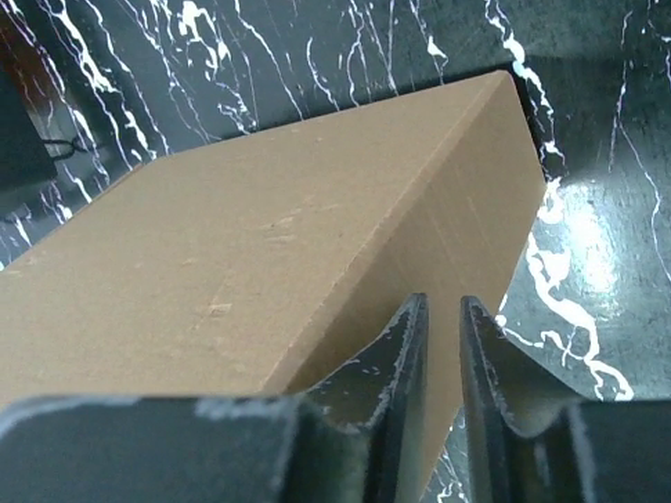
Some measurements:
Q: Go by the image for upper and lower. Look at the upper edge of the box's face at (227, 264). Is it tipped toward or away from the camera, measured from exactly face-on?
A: away
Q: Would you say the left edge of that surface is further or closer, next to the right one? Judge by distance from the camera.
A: further
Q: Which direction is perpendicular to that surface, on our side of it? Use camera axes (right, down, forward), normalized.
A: x=-0.42, y=-0.80, z=-0.43
